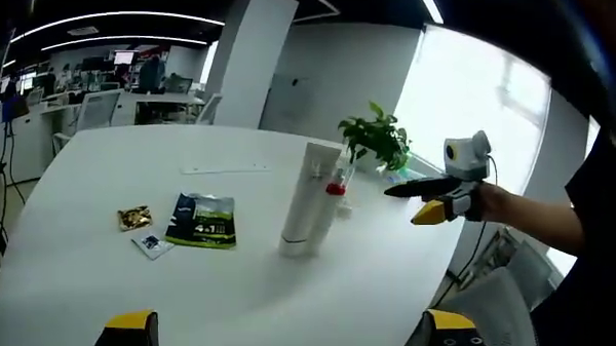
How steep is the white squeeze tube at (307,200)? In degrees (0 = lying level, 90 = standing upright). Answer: 87 degrees
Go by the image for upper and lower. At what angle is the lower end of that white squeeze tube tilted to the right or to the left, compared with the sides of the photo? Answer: left by 17 degrees
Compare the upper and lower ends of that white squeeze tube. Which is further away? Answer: lower
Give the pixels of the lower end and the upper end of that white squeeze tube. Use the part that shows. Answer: (289,257) and (324,143)
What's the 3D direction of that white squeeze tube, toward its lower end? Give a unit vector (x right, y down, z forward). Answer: x=-0.27, y=0.92, z=0.29
